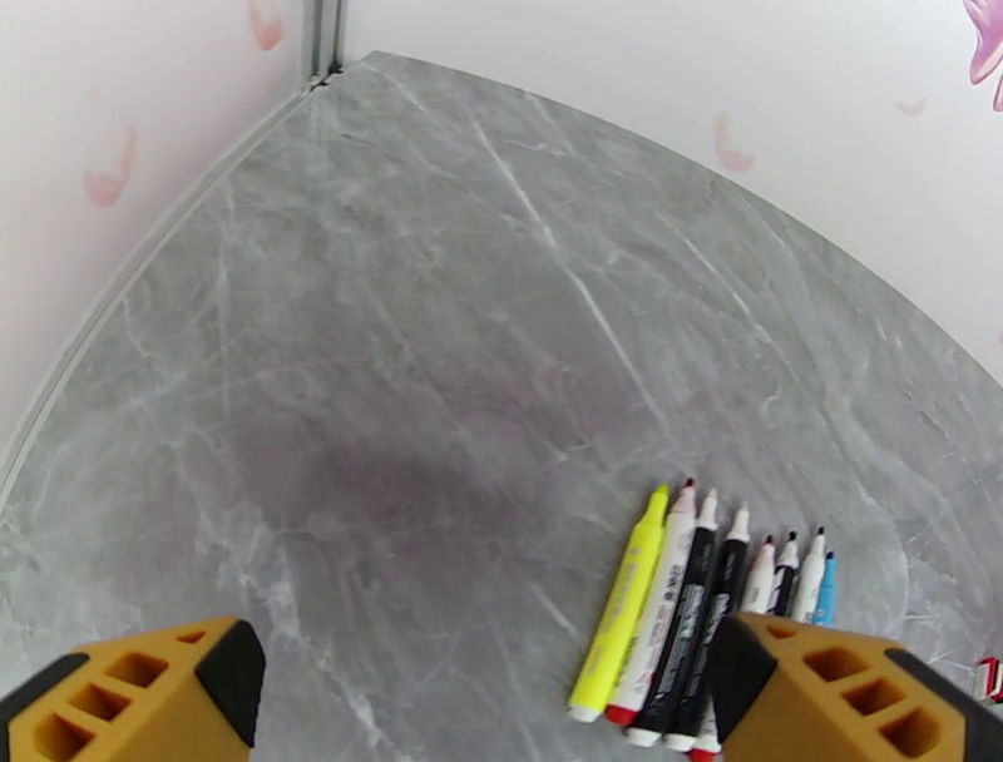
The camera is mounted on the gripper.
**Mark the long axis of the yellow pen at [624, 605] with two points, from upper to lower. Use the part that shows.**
[661, 485] and [579, 721]

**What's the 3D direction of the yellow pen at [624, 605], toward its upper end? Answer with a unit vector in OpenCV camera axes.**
(0.38, -0.74, 0.55)

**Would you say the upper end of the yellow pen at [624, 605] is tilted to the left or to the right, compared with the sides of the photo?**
Right

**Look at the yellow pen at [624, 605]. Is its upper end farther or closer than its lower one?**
Farther

